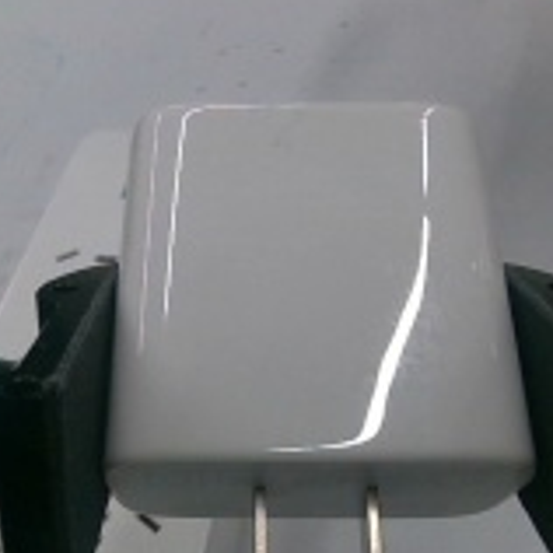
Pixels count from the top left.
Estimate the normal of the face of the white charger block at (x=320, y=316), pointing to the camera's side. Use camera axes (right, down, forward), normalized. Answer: (0.02, -0.51, -0.86)
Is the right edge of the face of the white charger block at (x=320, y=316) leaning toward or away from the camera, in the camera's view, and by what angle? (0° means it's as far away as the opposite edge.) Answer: away by 5 degrees
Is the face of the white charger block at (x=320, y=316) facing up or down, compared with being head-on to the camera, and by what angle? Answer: up by 28 degrees
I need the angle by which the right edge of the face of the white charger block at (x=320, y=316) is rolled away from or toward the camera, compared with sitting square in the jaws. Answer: toward by 1 degree
